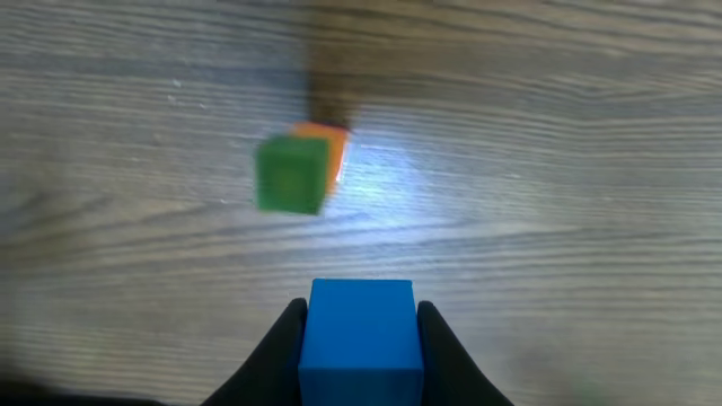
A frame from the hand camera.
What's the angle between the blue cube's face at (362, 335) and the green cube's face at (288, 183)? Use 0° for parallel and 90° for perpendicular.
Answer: 75 degrees
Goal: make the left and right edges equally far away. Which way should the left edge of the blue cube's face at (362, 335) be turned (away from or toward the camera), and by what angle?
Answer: turn it 3 degrees away from the camera
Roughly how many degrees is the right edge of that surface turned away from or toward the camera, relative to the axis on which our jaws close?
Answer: 1 degree away from the camera
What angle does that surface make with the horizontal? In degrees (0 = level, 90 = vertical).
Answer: 75 degrees
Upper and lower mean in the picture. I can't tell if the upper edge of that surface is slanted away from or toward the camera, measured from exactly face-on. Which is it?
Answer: away from the camera
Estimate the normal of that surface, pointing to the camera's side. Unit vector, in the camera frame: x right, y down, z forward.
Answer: x=0.04, y=-0.81, z=-0.59
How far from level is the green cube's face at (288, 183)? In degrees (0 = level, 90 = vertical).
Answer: 2 degrees
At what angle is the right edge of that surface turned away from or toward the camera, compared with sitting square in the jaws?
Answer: 3 degrees toward the camera
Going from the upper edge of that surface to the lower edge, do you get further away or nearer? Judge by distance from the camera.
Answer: further away
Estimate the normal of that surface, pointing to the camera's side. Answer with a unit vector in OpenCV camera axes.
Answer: x=-0.07, y=0.35, z=-0.93
